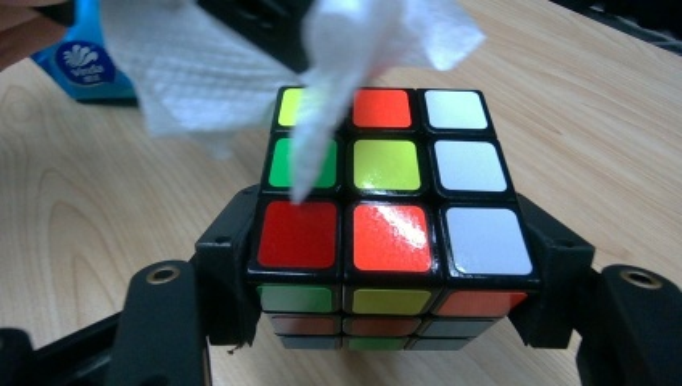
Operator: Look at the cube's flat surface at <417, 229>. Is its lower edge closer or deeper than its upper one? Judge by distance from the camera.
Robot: closer
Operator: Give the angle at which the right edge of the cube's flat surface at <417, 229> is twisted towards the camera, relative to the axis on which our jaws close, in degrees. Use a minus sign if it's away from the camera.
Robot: -1
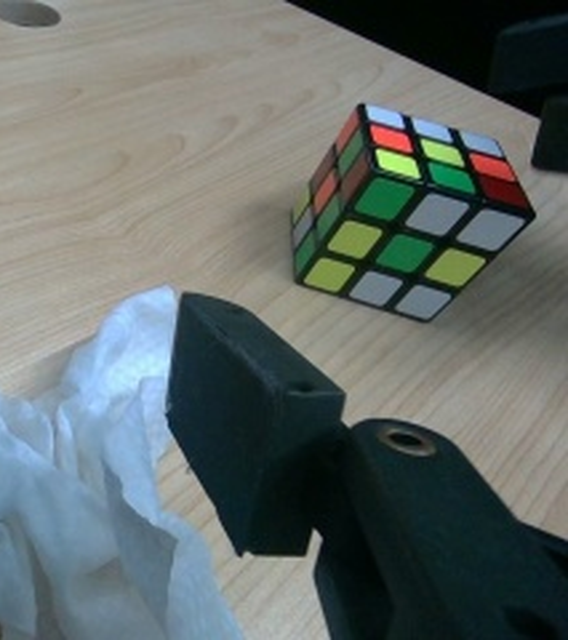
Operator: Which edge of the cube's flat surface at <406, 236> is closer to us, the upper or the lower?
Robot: upper
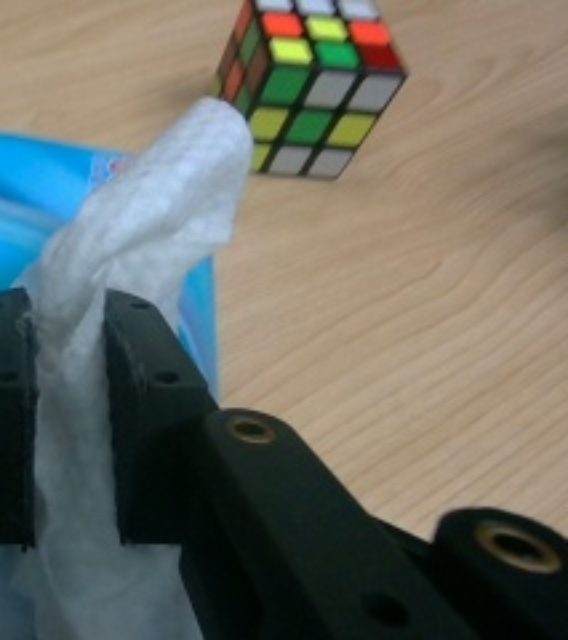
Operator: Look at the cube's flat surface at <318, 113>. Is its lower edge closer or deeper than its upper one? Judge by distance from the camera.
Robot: deeper
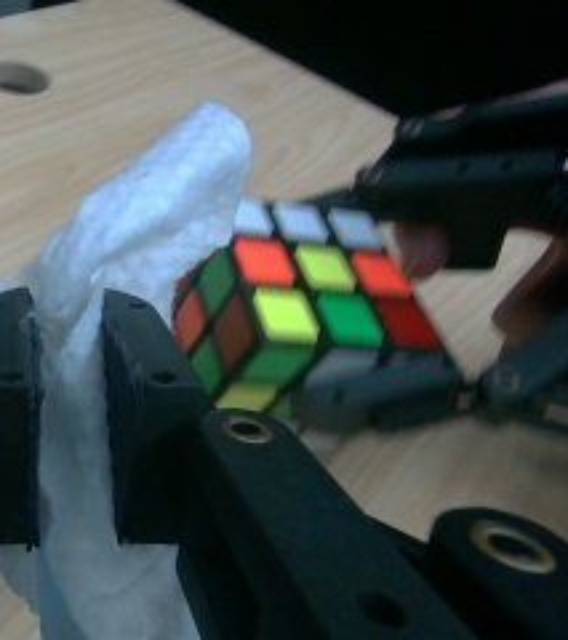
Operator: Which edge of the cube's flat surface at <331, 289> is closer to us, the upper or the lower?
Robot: lower
